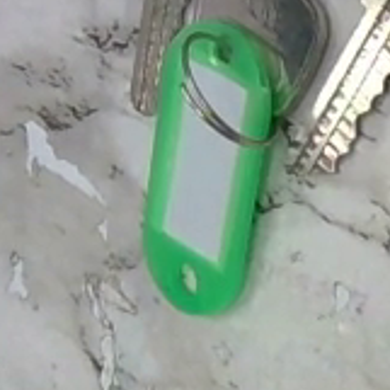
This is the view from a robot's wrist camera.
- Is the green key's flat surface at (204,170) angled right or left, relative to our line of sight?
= Left.
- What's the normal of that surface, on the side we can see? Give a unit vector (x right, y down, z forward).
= (-0.73, 0.05, -0.68)
